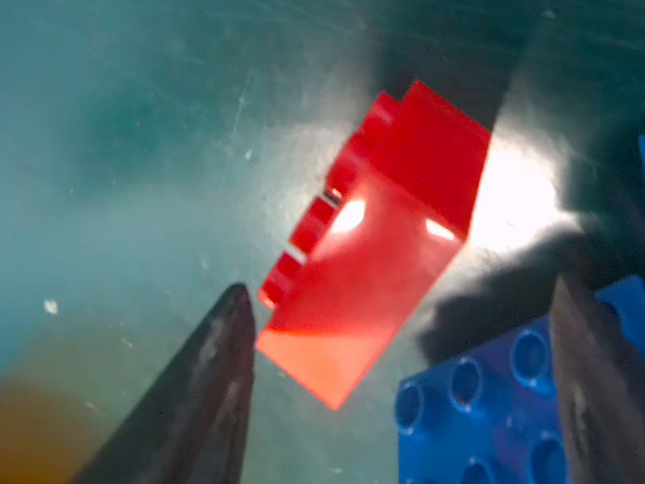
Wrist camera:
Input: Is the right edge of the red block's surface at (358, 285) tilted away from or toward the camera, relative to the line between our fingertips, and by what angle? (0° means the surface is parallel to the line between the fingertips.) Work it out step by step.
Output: Normal (right, down, forward): x=-0.32, y=0.57, z=-0.76
Line between the fingertips: x=0.99, y=0.02, z=-0.11
Result: 13 deg toward.
